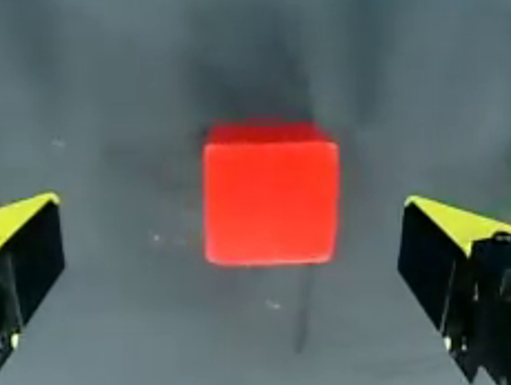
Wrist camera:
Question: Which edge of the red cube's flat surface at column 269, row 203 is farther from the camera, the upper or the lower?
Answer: The lower edge

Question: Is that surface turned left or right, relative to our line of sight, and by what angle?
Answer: 3° right

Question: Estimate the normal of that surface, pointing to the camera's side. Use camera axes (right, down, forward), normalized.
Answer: x=0.02, y=0.30, z=-0.95

